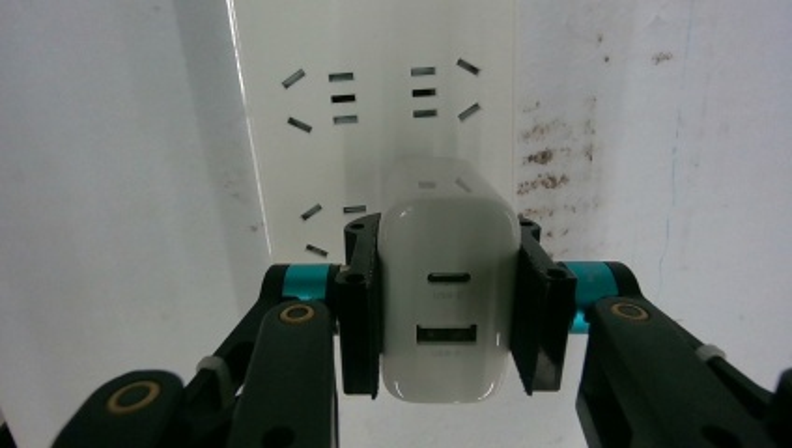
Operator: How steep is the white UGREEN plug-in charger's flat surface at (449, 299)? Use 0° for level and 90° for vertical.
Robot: 5 deg.
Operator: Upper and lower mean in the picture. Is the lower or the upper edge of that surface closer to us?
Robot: Upper.
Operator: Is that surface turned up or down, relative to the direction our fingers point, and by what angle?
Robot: 3 deg up.
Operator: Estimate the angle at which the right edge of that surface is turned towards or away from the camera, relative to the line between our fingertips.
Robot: 1 deg away.
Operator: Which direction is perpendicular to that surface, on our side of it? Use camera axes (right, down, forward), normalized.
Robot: x=0.02, y=0.26, z=-0.97
